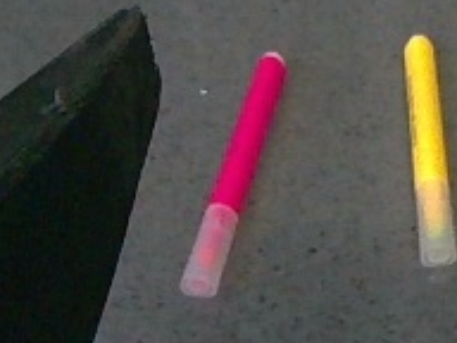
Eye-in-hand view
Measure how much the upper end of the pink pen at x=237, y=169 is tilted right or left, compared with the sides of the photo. Right by 18 deg
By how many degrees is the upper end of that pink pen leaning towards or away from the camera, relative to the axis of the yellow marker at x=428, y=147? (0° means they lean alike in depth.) Towards the camera by 3 deg
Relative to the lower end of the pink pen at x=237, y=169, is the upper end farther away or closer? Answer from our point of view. Farther away
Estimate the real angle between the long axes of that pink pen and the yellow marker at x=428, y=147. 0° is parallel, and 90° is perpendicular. 11 deg
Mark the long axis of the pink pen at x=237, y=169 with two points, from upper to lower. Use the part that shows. x=276, y=53 and x=195, y=296
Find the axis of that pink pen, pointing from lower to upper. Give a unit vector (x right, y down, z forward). x=0.25, y=-0.77, z=0.59
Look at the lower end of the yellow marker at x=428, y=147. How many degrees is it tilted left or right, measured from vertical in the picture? Right by 6 deg
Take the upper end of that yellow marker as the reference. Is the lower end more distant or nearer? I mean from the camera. Nearer
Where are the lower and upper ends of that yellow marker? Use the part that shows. x=440, y=265 and x=416, y=36
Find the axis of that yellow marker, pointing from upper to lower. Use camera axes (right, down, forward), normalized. x=-0.06, y=0.78, z=-0.63
